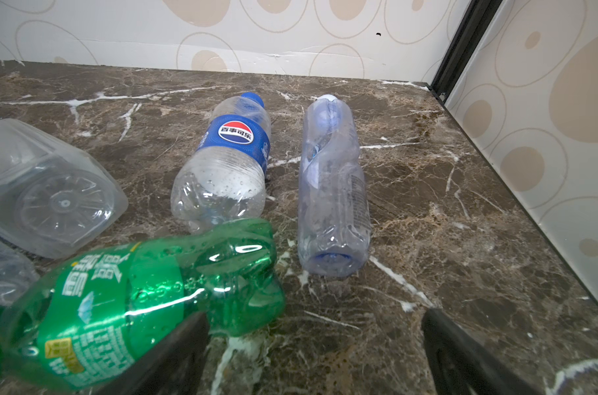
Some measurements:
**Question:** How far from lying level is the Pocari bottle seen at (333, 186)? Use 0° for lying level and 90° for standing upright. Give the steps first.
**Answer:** Ends: upper (329, 94); lower (336, 277)
Axis, lower to upper (right, down, forward): (0.06, -0.81, 0.58)
Up: (0.04, -0.62, -0.79)
Result: 3 degrees.

